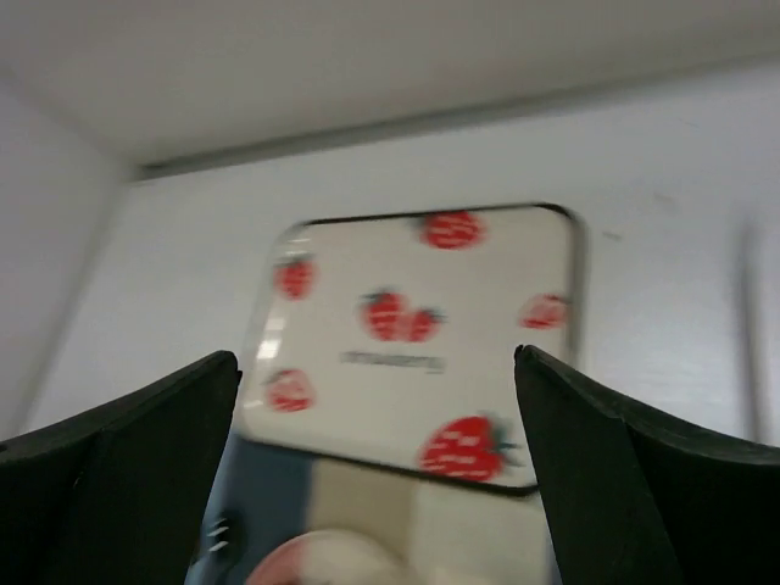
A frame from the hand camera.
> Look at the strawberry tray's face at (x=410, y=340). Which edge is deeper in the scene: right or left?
The left edge.
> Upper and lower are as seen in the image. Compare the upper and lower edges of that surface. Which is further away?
The upper edge.
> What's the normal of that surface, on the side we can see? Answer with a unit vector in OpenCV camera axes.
[-0.44, -0.38, -0.82]
